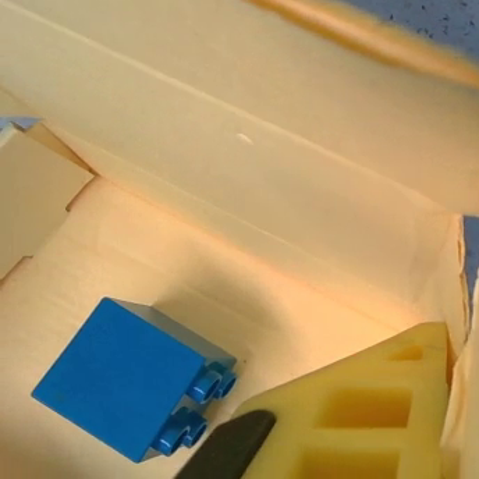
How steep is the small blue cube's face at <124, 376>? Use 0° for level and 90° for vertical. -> 2 degrees.
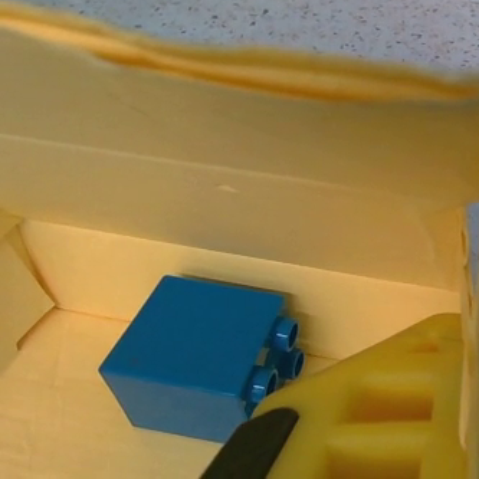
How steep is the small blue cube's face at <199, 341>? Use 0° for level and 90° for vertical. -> 5 degrees.
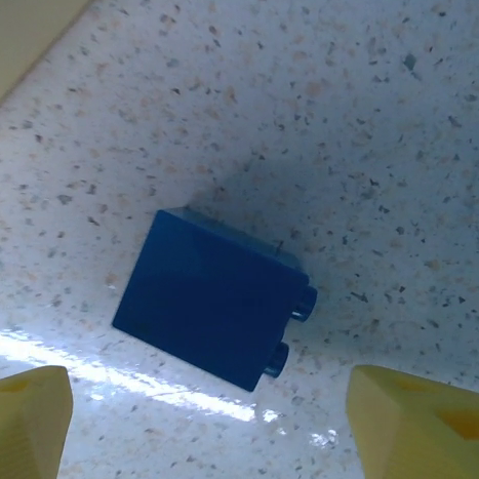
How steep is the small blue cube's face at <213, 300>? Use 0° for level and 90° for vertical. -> 1 degree.
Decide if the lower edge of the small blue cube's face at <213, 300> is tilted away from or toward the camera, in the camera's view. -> Away.
